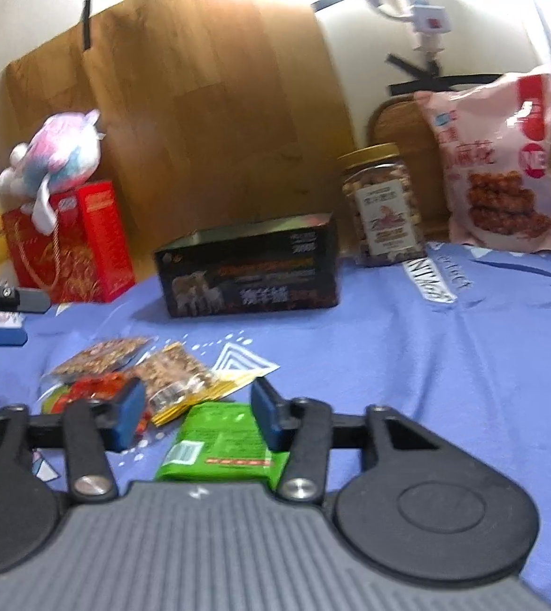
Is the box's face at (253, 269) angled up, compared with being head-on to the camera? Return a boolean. false
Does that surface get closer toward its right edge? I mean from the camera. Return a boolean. true
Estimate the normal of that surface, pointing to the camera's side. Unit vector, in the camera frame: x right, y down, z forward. (-0.21, 0.36, -0.91)
